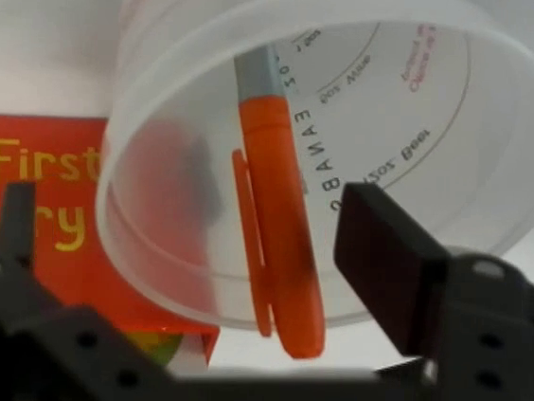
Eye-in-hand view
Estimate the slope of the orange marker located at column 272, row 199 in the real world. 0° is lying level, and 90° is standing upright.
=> 59°.
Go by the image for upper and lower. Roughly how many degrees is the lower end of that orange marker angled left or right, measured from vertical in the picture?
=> Right by 7°.
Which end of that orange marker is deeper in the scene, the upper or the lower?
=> The upper end.
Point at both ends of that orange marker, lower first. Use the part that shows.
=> column 290, row 358 and column 255, row 48
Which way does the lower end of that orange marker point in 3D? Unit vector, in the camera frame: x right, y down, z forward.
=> x=0.09, y=0.98, z=-0.18
